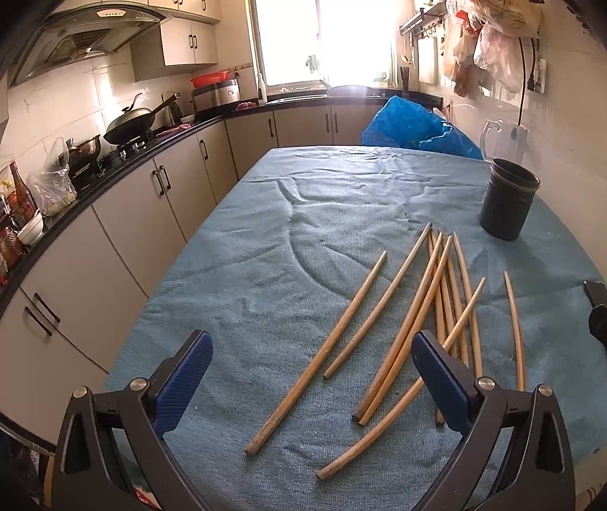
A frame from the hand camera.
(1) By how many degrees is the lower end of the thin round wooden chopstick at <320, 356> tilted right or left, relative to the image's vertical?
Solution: Left by 35 deg.
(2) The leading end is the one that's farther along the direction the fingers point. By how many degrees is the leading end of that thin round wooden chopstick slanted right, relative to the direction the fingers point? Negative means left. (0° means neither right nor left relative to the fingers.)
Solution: 36
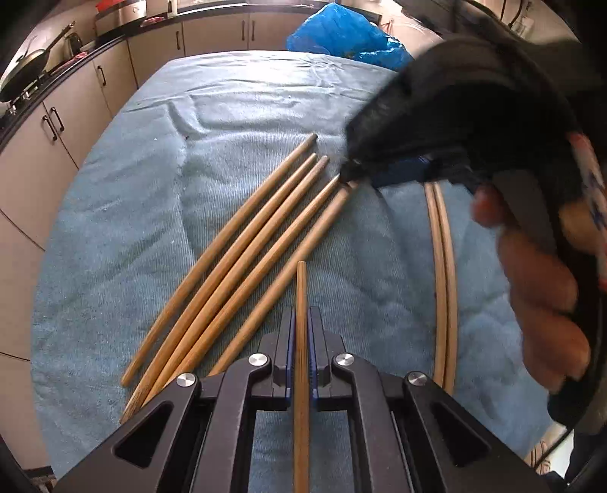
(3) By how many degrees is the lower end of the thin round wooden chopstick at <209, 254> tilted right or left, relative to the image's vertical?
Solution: Left by 38 deg.
